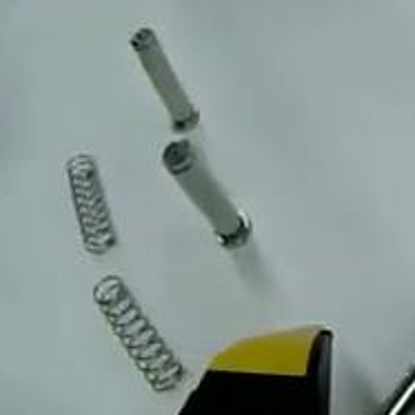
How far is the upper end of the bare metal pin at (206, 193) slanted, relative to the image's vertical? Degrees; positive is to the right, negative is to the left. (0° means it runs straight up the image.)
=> -37
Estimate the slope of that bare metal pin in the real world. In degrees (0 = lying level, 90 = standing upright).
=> 89°
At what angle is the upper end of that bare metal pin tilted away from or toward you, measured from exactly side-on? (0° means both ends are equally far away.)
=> 53° toward
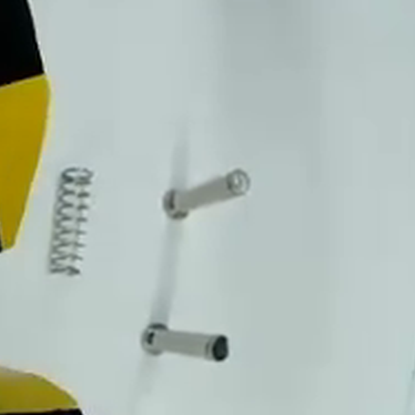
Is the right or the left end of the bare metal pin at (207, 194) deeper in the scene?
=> Left
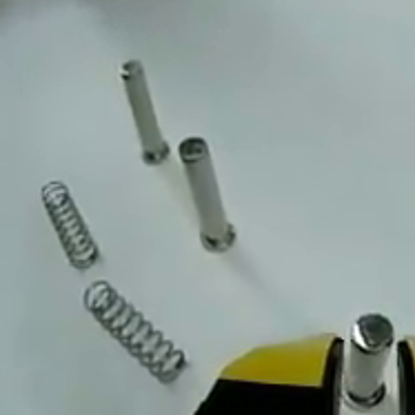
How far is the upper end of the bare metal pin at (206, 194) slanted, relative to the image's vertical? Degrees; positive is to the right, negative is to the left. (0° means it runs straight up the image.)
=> -15
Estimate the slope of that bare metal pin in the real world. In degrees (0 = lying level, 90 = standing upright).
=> 89°
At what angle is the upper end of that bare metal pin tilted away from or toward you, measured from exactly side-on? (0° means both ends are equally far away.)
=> 48° toward
